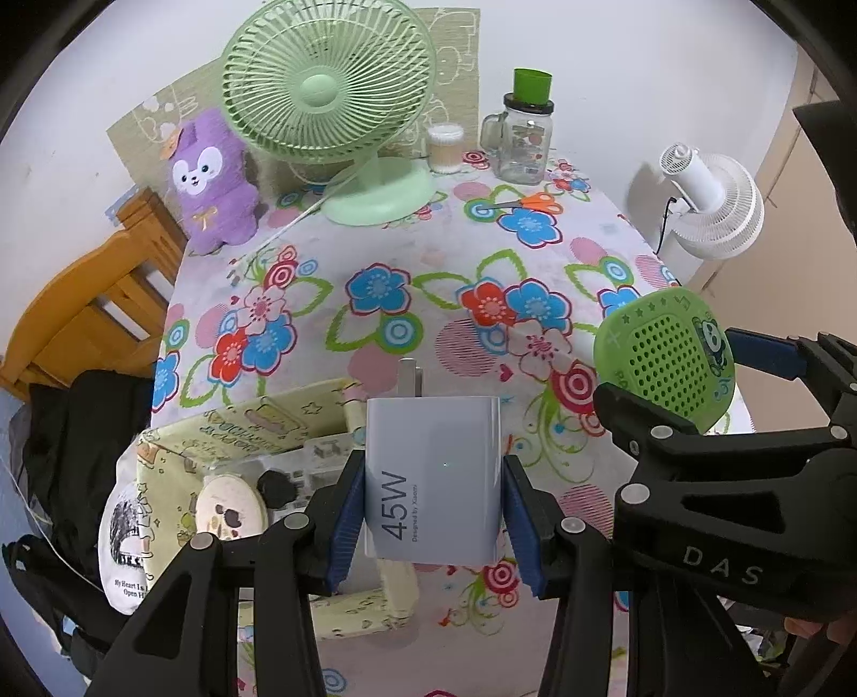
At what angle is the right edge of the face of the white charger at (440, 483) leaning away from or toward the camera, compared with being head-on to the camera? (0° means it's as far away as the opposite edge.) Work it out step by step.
Normal (right, down, forward): [-0.18, -0.34, -0.92]
Result: Toward by 8 deg.
